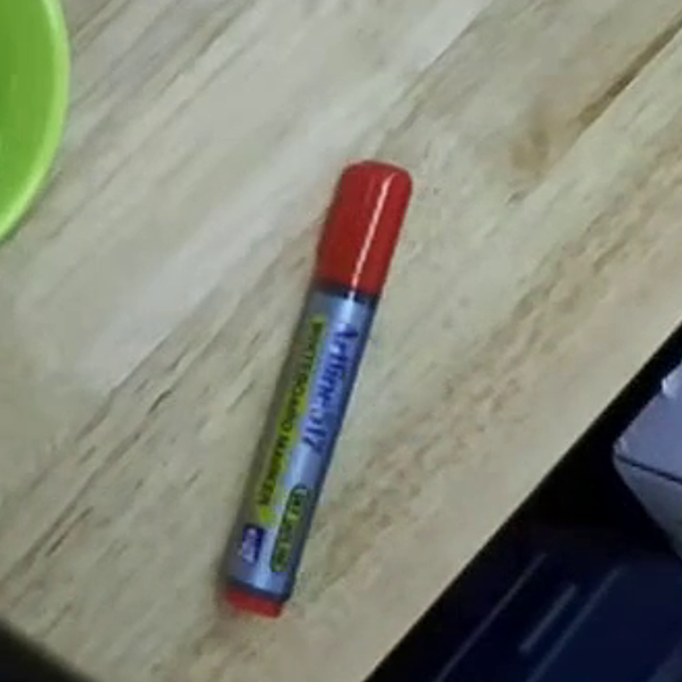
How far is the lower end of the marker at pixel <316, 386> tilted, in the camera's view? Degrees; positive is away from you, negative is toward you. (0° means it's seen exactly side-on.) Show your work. Ends: lower <246, 613>; upper <384, 162>
Axis, upper to lower (right, down, forward): [-0.29, 0.96, -0.06]
Result: -2
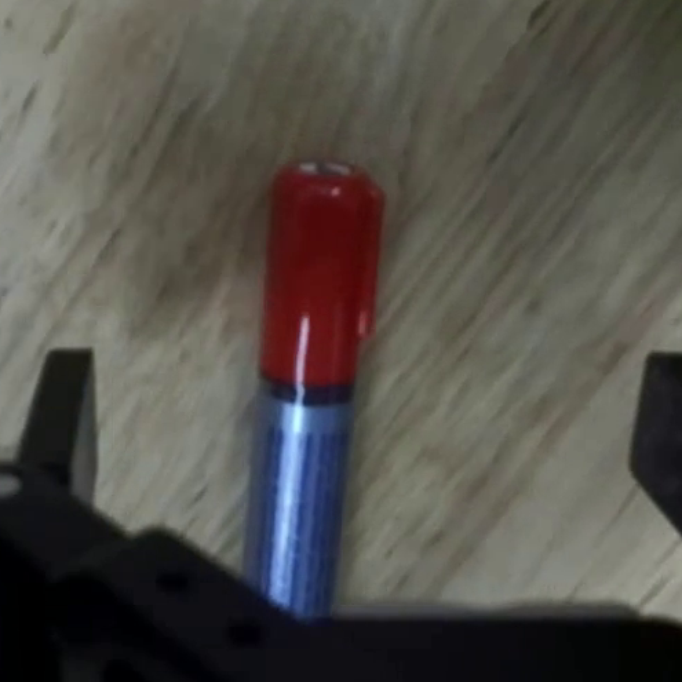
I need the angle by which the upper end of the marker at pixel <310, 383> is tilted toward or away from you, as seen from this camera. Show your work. Ends: upper <332, 162>; lower <287, 614>
Axis, lower to upper (right, down, forward): [0.11, -0.93, -0.36]
Result: 25 deg toward.
